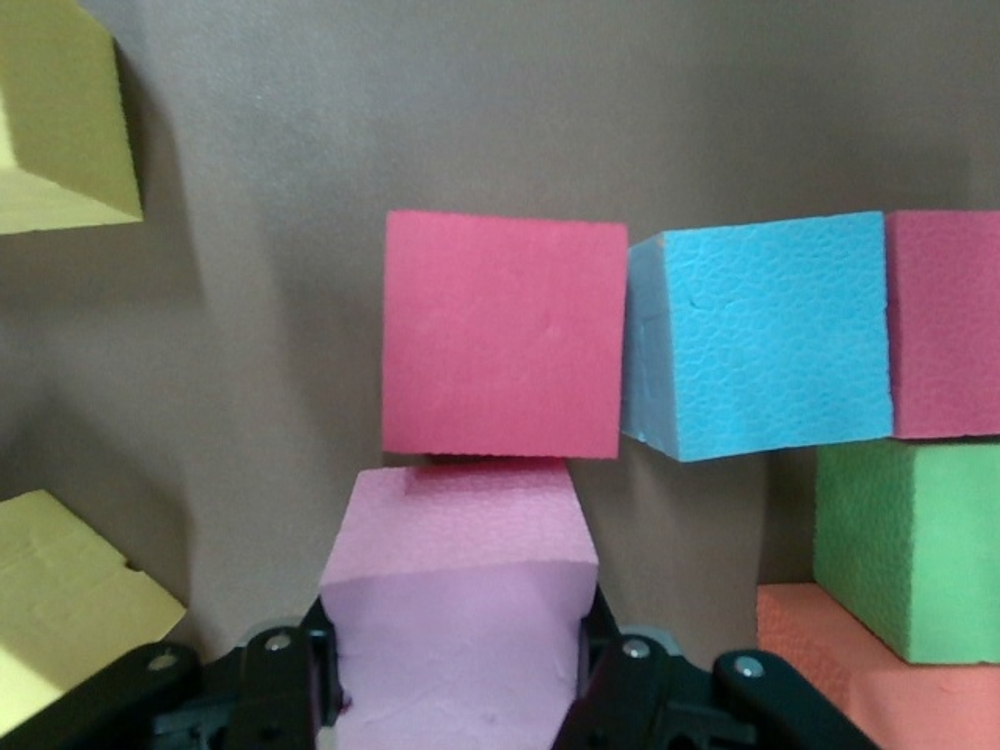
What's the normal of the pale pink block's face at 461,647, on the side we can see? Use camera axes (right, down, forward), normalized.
x=0.06, y=0.16, z=-0.98
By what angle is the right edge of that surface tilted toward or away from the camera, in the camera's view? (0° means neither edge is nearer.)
0 deg.
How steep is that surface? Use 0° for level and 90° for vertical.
7 deg.
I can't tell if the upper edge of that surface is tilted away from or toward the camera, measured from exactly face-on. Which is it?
Toward.
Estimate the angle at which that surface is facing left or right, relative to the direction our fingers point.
4 deg right.
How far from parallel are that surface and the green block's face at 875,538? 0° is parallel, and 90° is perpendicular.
83 deg.
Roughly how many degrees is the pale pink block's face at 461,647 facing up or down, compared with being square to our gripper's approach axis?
5 deg down.
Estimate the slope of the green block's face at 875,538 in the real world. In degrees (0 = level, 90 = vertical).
82 deg.
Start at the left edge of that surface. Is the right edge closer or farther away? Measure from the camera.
Closer.
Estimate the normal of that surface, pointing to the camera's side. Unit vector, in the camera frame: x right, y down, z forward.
x=-1.00, y=0.02, z=0.06
